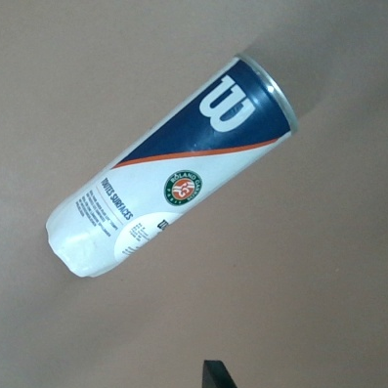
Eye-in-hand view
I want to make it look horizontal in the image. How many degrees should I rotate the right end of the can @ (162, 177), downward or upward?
Turn it 39° downward.

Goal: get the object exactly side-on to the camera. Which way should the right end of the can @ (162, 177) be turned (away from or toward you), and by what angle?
Turn it 6° away from me.

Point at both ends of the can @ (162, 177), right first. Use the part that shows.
(276, 83) and (61, 260)

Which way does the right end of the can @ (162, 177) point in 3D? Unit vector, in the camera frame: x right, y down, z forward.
x=0.78, y=-0.62, z=-0.05

